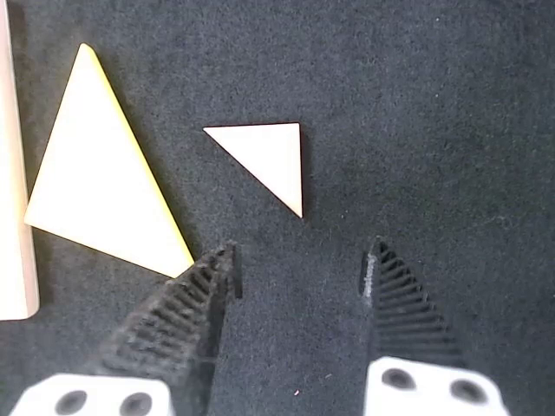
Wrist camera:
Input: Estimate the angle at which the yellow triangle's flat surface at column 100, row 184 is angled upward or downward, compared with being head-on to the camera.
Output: 3° downward
